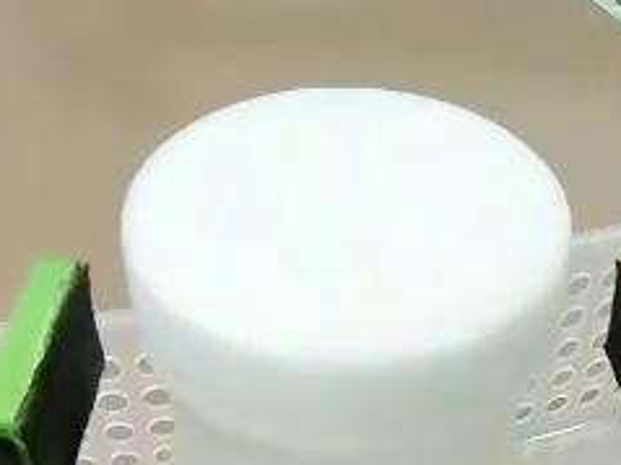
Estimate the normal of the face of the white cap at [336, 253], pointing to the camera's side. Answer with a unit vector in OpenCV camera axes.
[-0.05, -0.79, -0.61]
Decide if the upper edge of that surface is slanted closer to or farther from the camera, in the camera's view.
farther from the camera
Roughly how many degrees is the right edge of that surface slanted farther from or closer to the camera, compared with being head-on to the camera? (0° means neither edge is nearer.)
3 deg closer to the camera
